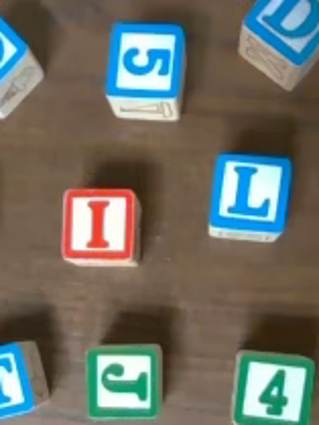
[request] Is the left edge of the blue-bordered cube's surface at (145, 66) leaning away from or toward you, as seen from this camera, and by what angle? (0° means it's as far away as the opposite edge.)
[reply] 7° away.
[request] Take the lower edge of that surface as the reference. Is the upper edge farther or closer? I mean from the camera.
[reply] Farther.
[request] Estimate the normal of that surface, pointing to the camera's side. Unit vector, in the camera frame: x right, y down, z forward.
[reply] x=-0.09, y=-0.17, z=-0.98
